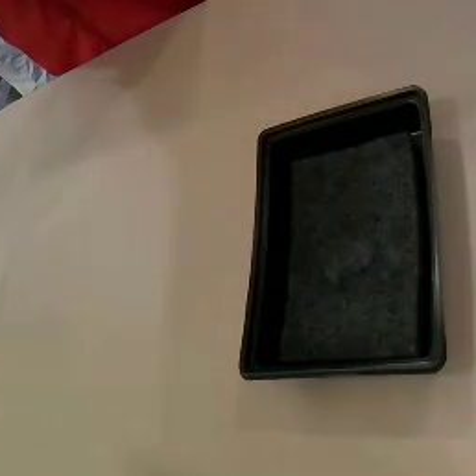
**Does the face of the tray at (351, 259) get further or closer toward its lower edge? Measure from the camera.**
closer

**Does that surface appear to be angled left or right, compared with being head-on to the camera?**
left

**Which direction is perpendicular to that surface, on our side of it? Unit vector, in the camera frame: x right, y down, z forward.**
(-0.56, -0.46, -0.69)

